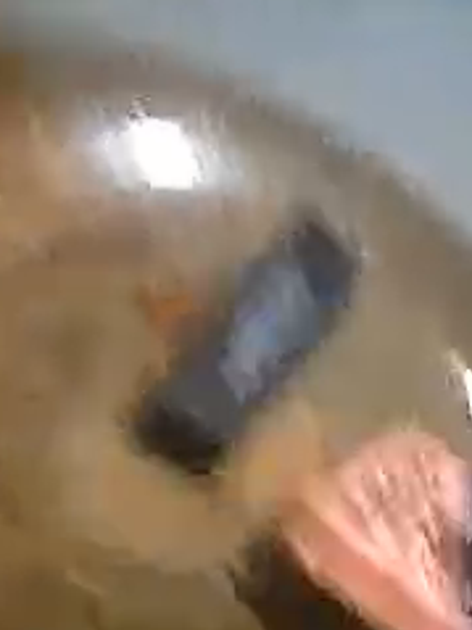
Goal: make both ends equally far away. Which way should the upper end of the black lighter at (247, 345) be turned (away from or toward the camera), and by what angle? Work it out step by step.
Ends: upper (335, 228); lower (158, 461)
Axis, lower to upper (right, down, forward): [0.48, -0.62, 0.63]
Result: Turn it toward the camera by 38°

